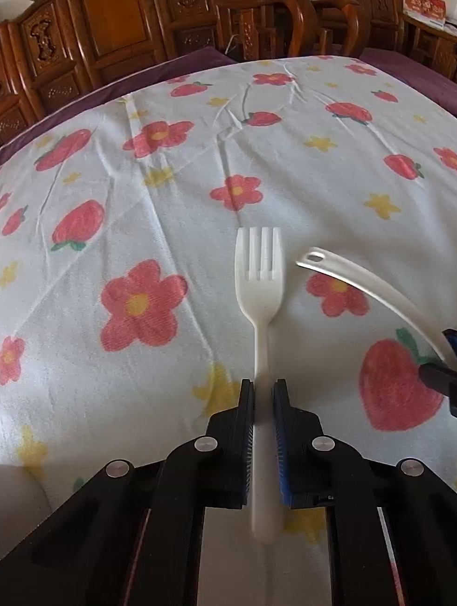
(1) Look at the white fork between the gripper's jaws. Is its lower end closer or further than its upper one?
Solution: closer
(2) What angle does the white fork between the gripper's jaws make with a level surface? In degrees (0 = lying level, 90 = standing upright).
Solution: 1°
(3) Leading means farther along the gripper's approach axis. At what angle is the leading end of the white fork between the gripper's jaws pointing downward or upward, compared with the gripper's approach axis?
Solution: 53° upward
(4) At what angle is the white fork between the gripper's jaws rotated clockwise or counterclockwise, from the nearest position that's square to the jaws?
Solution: 2° counterclockwise
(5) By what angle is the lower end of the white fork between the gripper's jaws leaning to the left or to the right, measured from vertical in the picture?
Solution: 2° to the right
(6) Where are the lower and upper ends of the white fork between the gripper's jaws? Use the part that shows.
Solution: 268,544 and 257,227
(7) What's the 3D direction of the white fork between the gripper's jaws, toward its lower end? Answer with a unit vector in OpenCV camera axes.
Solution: x=-0.01, y=0.91, z=-0.42
